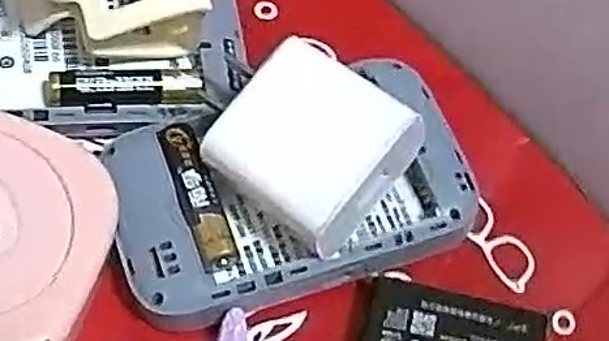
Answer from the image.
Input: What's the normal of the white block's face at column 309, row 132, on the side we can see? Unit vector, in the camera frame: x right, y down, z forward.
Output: [-0.13, -0.37, -0.92]
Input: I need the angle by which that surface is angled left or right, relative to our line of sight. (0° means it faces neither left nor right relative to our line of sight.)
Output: Left by 8°
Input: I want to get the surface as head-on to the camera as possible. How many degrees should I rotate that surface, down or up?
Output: Turn it down by 24°
